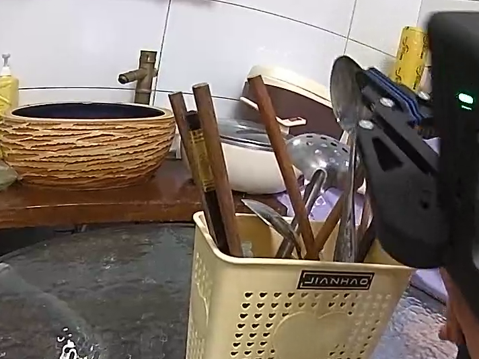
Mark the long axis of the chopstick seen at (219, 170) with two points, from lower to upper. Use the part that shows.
(237, 257) and (199, 84)
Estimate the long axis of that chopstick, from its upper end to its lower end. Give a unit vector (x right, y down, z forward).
(0.18, 0.93, 0.32)
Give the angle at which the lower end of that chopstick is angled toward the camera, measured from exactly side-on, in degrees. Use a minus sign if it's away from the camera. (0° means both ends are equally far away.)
-18
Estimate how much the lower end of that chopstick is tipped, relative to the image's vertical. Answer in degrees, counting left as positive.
-13
